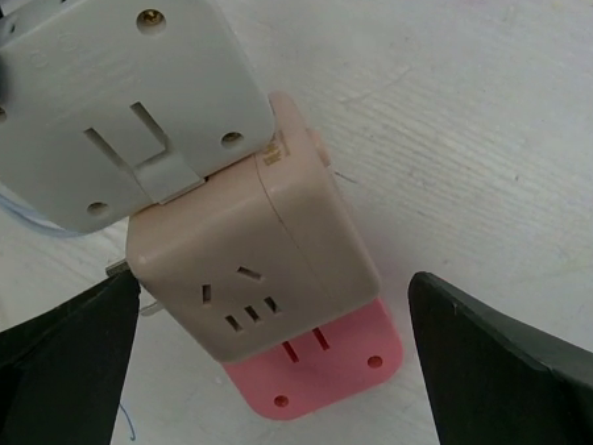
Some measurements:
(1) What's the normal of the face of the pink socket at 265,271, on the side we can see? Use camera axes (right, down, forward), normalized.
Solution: x=0.14, y=0.53, z=-0.83
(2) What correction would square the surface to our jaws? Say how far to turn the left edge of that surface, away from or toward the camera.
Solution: Turn it away from the camera by 7 degrees
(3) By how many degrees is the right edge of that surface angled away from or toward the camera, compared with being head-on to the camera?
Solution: Away from the camera by 7 degrees
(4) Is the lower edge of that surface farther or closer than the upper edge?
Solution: Farther
